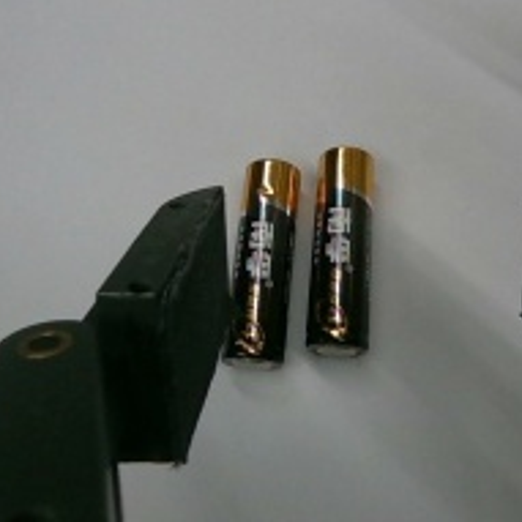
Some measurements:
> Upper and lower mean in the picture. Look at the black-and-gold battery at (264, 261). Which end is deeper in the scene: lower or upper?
Upper
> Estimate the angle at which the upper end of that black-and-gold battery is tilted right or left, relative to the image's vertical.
Right by 5 degrees
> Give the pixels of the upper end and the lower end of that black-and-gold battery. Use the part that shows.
(273, 161) and (255, 366)
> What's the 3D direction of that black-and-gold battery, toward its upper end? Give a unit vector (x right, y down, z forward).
(0.08, -0.94, 0.33)
